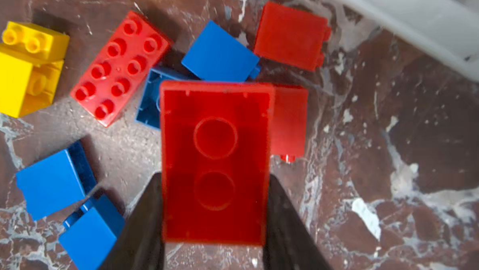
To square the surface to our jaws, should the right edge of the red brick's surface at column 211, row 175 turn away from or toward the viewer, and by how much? 0°
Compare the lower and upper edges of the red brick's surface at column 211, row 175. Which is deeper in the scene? The lower edge
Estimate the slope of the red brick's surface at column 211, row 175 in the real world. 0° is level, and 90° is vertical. 9°
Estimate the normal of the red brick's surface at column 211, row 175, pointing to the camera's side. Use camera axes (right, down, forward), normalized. (0.11, 0.44, -0.89)
